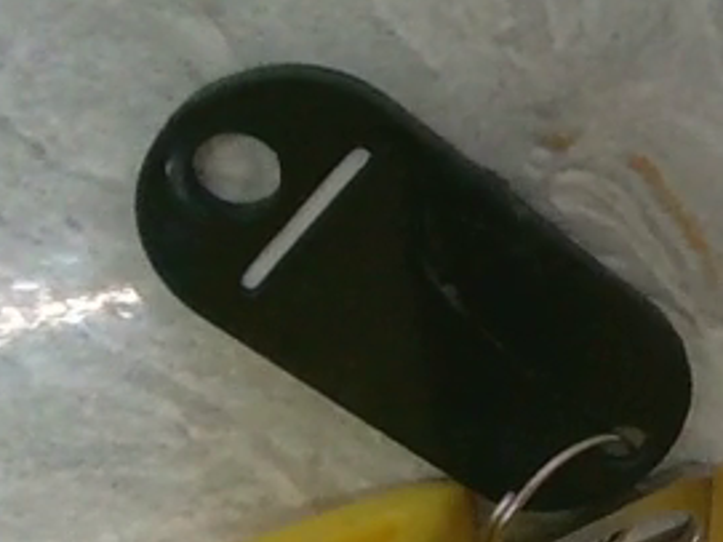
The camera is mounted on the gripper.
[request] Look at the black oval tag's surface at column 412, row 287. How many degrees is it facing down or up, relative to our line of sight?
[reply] down by 28°
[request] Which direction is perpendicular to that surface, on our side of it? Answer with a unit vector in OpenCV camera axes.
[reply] [-0.05, 0.45, -0.89]
